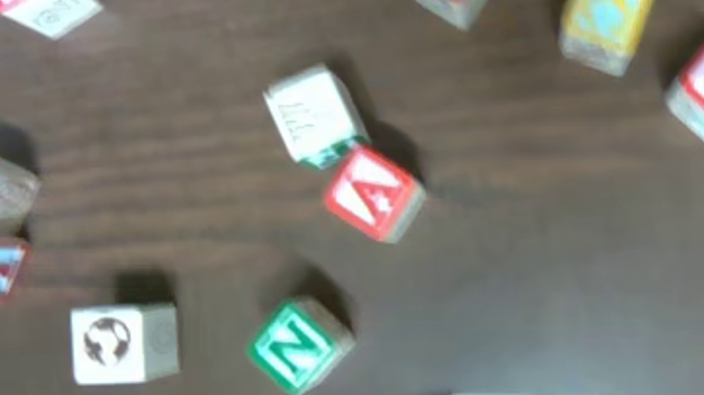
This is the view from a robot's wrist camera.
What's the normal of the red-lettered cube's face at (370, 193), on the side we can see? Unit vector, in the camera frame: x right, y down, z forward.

x=-0.28, y=-0.07, z=-0.96

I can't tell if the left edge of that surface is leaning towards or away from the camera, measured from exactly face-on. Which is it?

away

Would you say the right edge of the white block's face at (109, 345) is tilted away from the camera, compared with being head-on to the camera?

no

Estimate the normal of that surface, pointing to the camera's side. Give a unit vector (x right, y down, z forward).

x=-0.27, y=-0.10, z=-0.96

